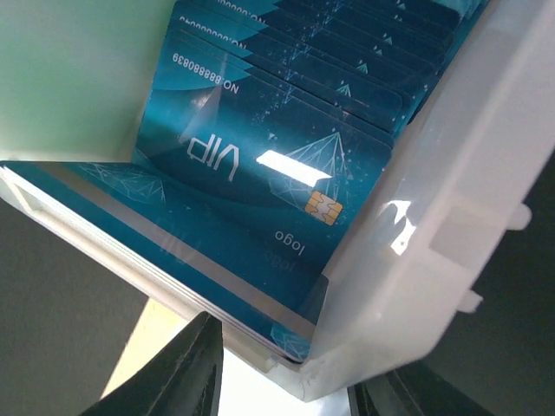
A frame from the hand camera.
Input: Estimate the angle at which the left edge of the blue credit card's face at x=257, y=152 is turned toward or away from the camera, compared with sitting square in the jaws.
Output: away by 16°
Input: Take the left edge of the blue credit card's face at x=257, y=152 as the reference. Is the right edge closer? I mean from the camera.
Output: yes
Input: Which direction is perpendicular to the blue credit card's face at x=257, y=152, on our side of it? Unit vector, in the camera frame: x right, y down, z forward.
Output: (-0.29, 0.06, -0.96)
